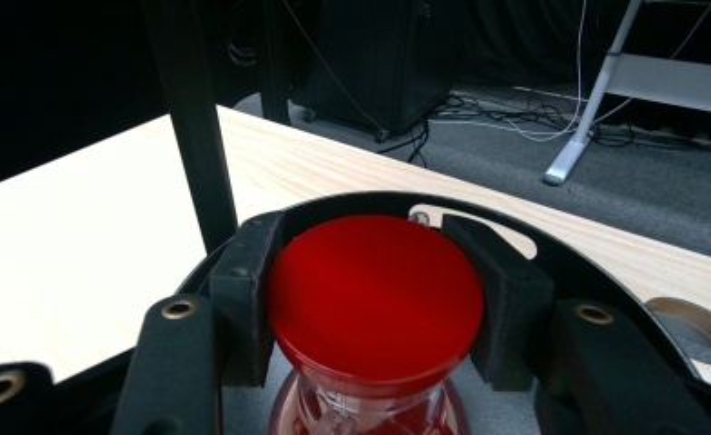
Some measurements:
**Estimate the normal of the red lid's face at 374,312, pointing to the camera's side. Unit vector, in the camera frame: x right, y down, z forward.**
(0.05, -0.76, -0.64)

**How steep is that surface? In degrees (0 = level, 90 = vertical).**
2°

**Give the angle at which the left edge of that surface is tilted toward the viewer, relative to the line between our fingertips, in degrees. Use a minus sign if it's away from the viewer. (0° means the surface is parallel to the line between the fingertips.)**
0

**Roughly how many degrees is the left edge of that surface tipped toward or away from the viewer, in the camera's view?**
toward by 6°

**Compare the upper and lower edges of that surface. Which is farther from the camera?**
upper

